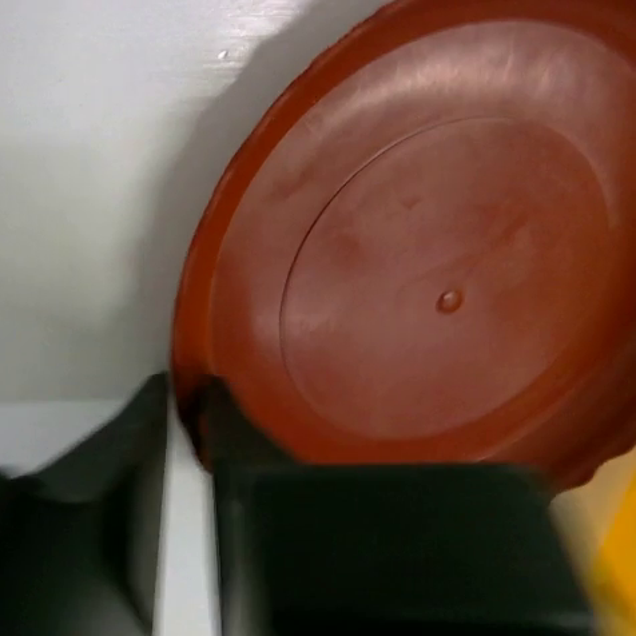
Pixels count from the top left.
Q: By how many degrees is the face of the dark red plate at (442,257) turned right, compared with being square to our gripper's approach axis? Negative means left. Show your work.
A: Normal (right, down, forward): (0.37, 0.44, -0.82)
Fingers: (-0.13, -0.76, 0.63)
Result: 12
